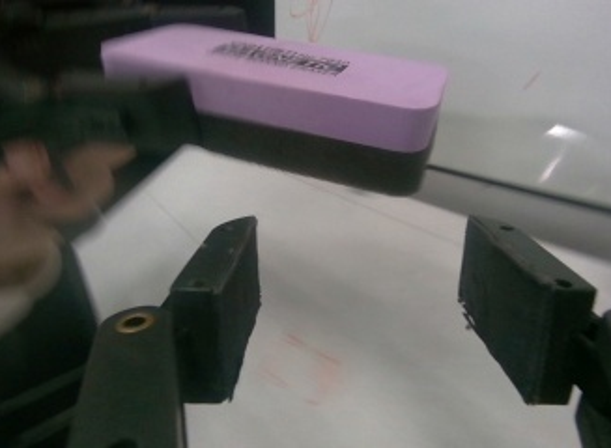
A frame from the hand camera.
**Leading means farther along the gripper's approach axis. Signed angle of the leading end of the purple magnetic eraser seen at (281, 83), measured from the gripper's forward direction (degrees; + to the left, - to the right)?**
67

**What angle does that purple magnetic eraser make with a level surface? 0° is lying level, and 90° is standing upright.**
28 deg

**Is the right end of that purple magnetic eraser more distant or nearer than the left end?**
nearer

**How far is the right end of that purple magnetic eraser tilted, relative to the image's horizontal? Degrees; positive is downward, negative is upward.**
15

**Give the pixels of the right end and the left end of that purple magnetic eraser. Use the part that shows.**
(436, 124) and (104, 37)

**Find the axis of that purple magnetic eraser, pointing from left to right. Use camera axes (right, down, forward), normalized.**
(0.88, 0.33, -0.33)

